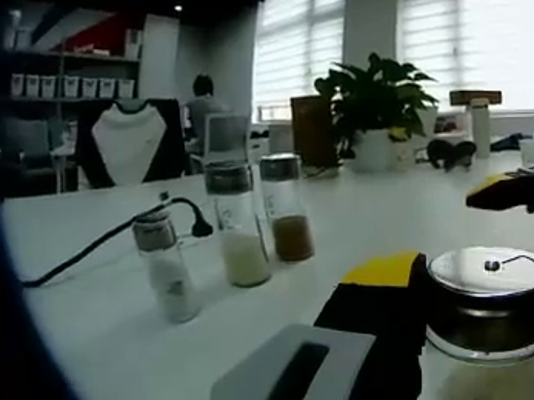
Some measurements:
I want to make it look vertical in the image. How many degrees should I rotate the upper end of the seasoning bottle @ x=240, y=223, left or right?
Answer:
turn it right by 12 degrees
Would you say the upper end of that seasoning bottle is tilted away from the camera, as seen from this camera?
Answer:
no
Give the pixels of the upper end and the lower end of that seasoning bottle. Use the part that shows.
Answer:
x=230, y=161 and x=256, y=284
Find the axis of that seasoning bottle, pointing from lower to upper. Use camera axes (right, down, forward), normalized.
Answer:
x=-0.13, y=-0.97, z=-0.22
